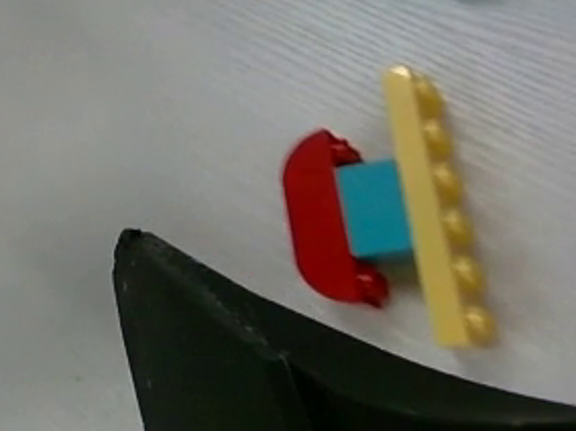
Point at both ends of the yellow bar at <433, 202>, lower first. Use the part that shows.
<466, 345> and <402, 66>
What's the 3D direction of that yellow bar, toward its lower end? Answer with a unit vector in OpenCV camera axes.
x=0.13, y=0.97, z=-0.20
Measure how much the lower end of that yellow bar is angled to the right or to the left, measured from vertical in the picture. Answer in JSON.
{"direction": "right", "degrees": 13}
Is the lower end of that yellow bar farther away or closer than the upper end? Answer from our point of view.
Closer.
